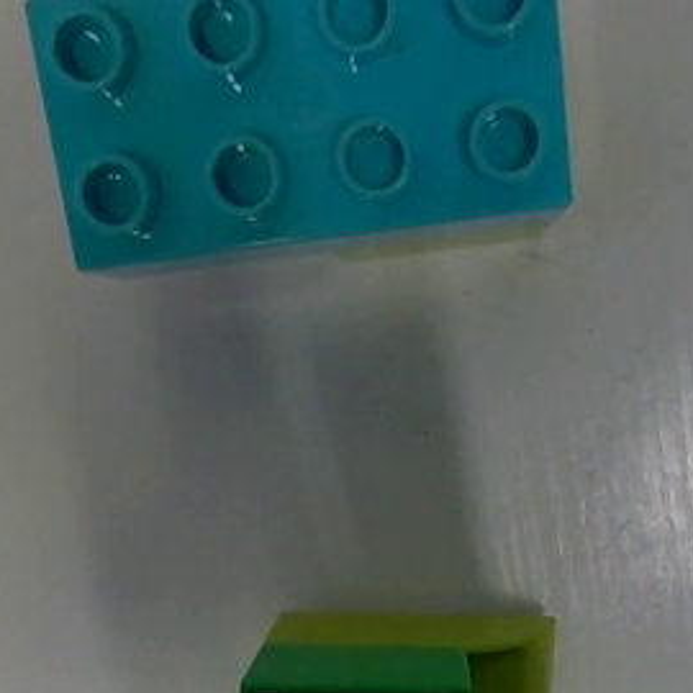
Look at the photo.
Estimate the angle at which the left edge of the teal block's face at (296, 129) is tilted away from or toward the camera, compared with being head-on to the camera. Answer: Away from the camera by 7 degrees.
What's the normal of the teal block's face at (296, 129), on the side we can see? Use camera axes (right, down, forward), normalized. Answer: [-0.07, 0.05, -1.00]
